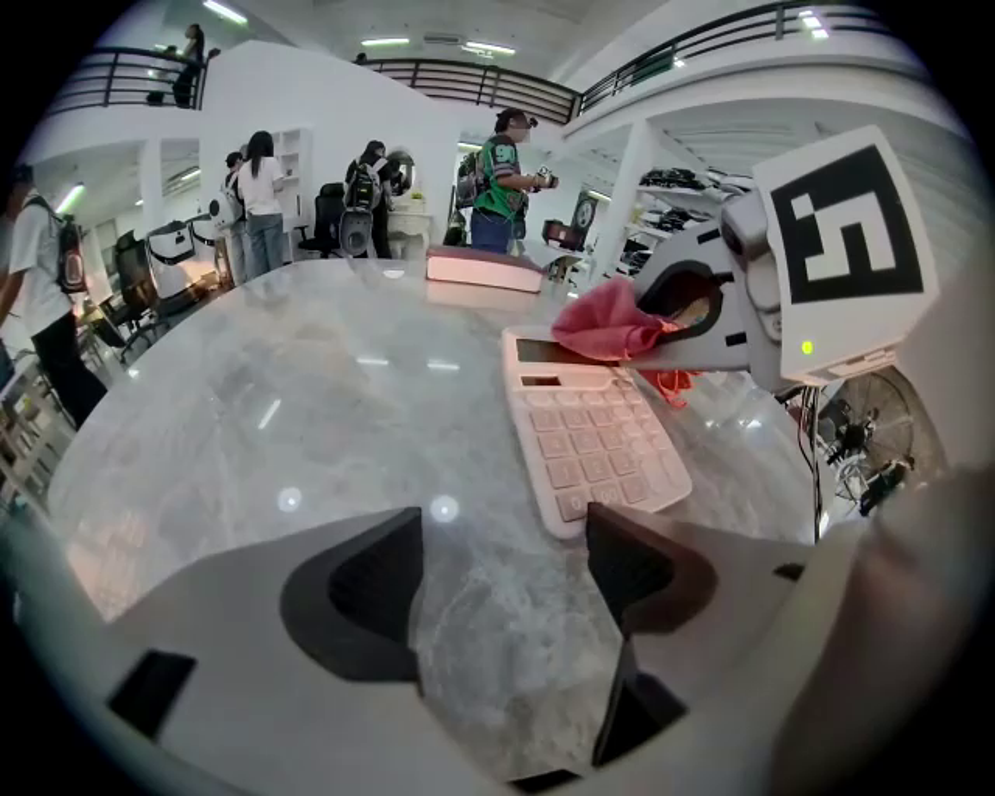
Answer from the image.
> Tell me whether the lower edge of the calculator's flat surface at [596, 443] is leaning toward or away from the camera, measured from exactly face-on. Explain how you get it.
Normal (right, down, forward): (0.16, -0.64, -0.75)
Result: toward
